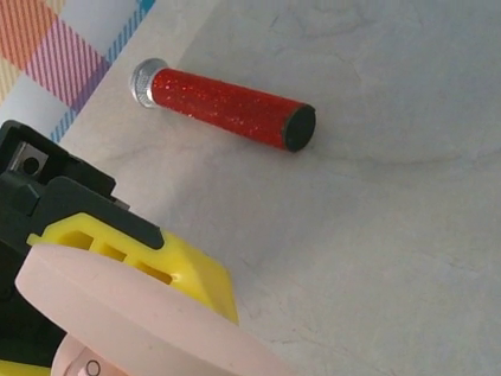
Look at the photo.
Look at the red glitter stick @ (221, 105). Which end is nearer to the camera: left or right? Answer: The right end
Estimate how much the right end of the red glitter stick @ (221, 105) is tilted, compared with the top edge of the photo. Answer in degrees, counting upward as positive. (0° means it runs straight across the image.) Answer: -17
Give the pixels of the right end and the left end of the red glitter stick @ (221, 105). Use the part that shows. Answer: (313, 133) and (130, 77)
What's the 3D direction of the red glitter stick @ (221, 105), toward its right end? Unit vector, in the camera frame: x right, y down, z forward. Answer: x=0.71, y=0.34, z=-0.61
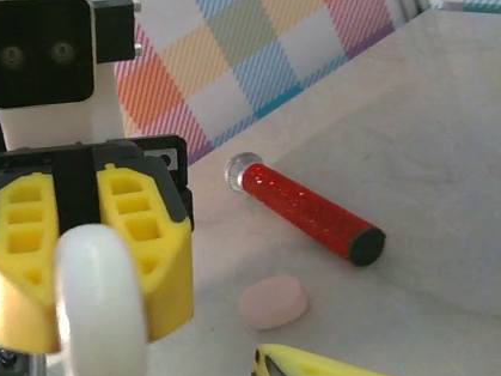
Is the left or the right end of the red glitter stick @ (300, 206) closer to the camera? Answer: The right end
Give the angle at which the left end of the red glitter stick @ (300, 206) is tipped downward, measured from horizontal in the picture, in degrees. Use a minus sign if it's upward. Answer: -33
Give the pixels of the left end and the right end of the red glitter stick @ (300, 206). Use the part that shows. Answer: (229, 160) and (379, 257)
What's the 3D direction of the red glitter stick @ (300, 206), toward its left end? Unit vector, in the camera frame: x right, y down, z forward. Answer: x=-0.50, y=-0.36, z=0.79
